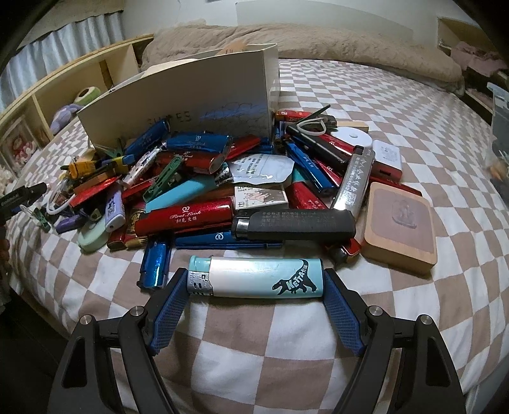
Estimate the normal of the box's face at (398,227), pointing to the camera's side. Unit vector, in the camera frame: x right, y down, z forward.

[-0.14, -0.71, -0.69]

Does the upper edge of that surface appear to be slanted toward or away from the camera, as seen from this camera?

away

